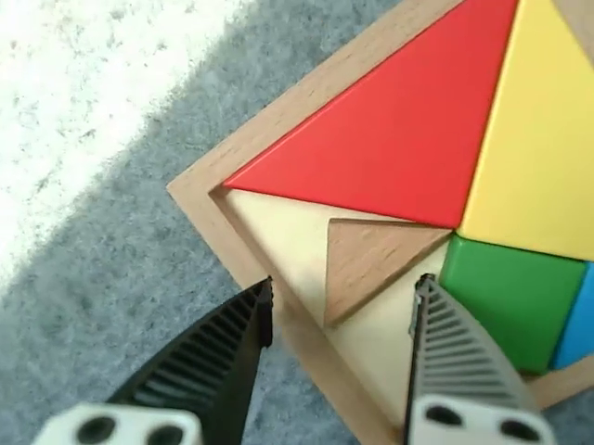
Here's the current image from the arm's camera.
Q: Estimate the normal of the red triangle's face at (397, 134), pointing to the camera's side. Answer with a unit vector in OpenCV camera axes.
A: x=-0.15, y=0.23, z=-0.96
